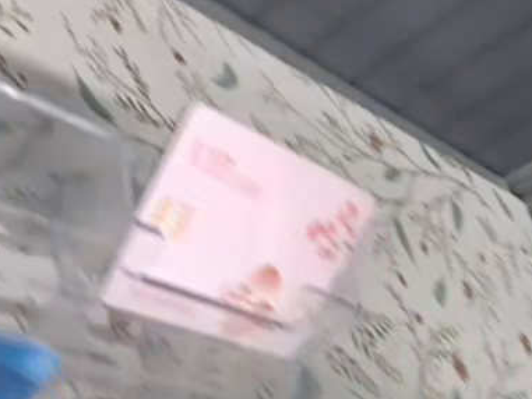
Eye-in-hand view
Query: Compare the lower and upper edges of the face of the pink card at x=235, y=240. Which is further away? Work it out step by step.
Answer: Normal (right, down, forward): [0.61, 0.35, -0.71]
Result: The lower edge.
